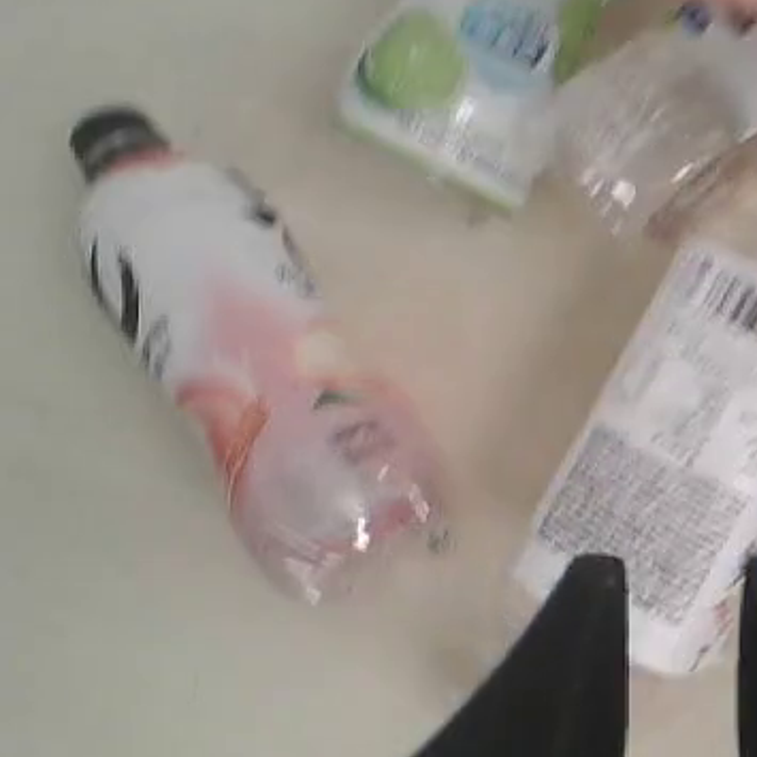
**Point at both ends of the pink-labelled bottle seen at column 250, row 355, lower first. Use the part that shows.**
column 385, row 579 and column 101, row 109

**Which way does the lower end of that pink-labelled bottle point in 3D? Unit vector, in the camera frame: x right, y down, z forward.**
[0.47, 0.75, -0.46]

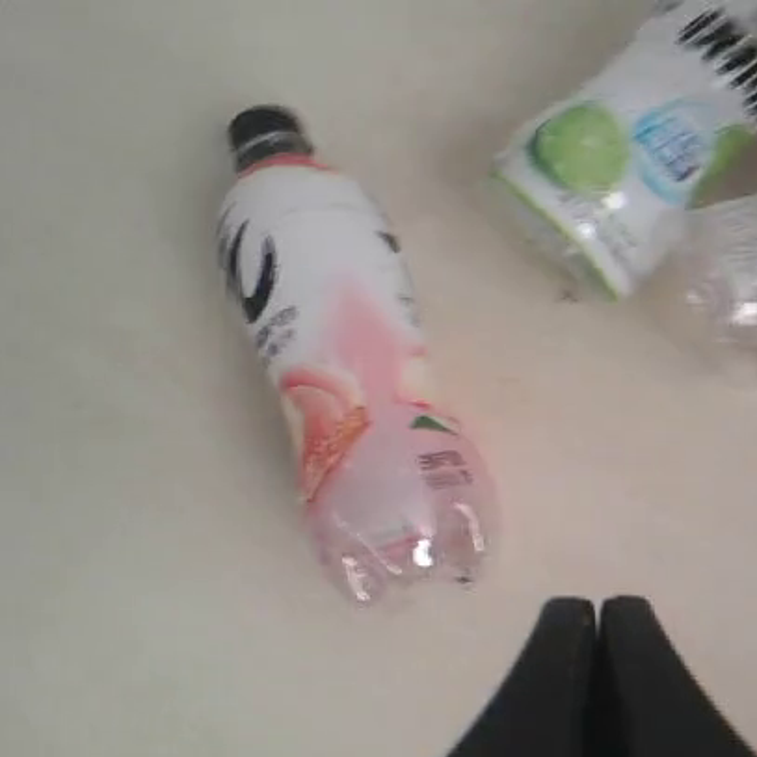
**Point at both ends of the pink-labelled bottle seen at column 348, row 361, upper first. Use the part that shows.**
column 262, row 106 and column 426, row 597

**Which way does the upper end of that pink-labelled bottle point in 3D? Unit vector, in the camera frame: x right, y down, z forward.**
[-0.28, -0.85, 0.45]

